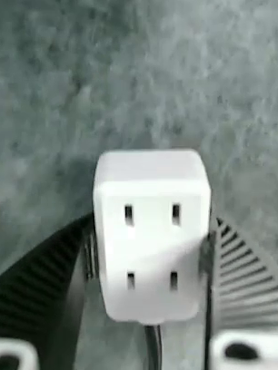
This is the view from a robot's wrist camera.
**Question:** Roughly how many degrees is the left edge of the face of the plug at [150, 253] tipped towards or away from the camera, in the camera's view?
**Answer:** 2 degrees towards the camera.

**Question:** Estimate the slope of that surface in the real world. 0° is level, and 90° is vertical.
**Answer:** 3 degrees.

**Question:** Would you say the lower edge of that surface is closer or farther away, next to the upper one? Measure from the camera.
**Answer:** Farther away.

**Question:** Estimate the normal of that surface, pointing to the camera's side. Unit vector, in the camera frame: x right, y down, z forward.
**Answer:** (0.00, 0.52, -0.85)

